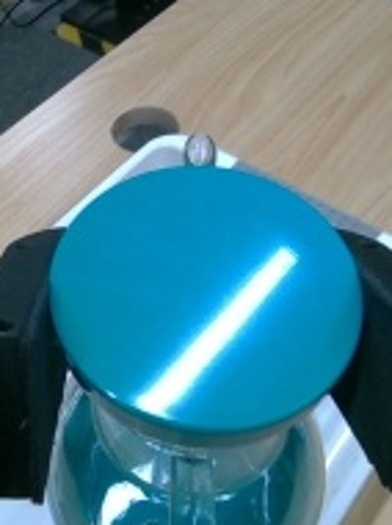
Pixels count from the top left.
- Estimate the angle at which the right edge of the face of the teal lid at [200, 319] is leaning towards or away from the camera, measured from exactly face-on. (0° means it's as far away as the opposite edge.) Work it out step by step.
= Normal (right, down, forward): (0.11, -0.57, -0.81)
Result: 7° away
